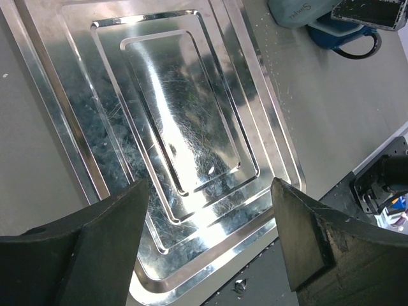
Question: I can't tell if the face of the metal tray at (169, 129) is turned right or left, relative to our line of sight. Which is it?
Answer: Right

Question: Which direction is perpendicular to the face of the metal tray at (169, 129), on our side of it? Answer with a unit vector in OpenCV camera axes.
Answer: (0.47, -0.09, -0.88)

